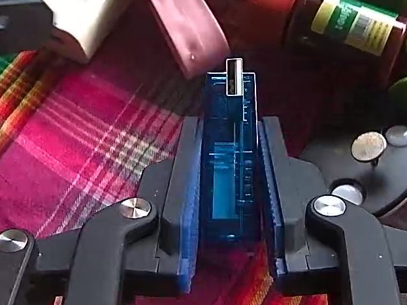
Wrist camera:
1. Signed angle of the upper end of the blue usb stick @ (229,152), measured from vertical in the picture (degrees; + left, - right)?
-1
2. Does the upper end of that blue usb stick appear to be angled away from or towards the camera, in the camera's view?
Away from the camera
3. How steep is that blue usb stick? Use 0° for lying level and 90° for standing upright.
11 deg
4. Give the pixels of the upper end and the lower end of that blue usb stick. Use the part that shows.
(230,59) and (227,244)
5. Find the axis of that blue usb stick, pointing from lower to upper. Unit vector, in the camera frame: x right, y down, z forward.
(0.04, -0.98, 0.20)
